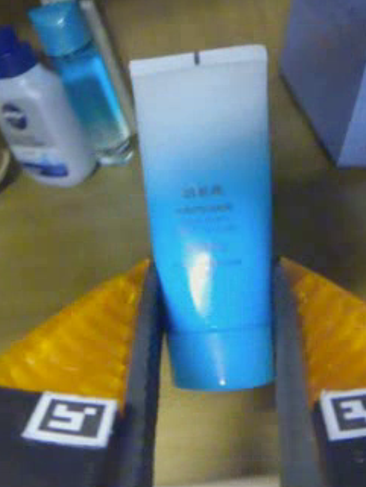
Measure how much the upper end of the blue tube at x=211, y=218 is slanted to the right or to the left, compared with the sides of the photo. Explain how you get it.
Ends: upper x=206, y=46; lower x=218, y=389
Result: to the left by 2°
